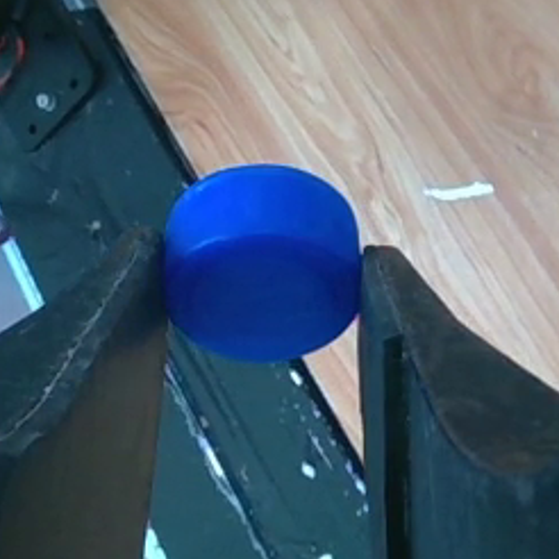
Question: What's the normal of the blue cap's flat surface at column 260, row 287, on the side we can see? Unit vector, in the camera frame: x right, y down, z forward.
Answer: [-0.01, 0.66, -0.75]

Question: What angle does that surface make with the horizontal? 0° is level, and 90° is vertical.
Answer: 51 deg

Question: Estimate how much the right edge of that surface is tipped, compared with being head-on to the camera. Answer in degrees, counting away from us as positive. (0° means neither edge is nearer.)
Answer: -2

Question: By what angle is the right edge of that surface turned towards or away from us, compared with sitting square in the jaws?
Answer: away from us by 1 deg

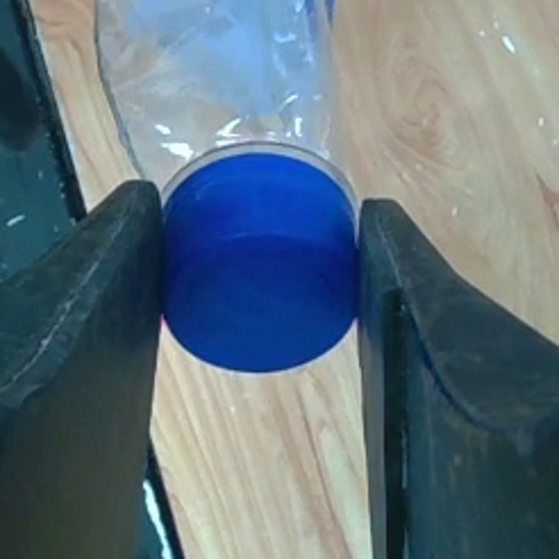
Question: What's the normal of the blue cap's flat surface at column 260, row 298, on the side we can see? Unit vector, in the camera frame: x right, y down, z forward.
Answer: [0.05, 0.61, -0.79]

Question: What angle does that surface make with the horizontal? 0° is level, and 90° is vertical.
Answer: 45 deg

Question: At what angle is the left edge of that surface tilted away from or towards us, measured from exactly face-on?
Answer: towards us by 2 deg

